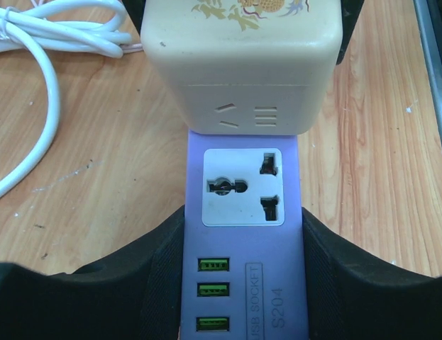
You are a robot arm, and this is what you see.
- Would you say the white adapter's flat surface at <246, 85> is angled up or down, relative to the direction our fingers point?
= down
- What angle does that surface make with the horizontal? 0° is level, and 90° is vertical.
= 83°
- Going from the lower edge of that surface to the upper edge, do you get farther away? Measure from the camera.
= no
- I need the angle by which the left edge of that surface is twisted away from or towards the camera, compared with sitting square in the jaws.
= away from the camera by 1°
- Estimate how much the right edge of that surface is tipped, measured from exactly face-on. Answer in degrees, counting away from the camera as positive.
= -4
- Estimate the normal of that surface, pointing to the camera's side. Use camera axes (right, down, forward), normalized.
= [-0.06, 0.94, -0.34]
